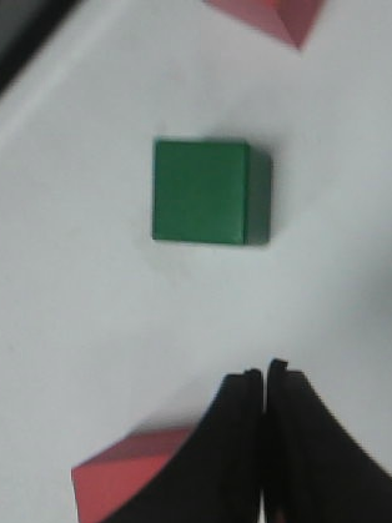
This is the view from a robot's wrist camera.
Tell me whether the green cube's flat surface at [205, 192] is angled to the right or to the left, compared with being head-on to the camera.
To the left
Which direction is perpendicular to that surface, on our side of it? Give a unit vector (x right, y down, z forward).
x=-0.38, y=0.07, z=-0.92
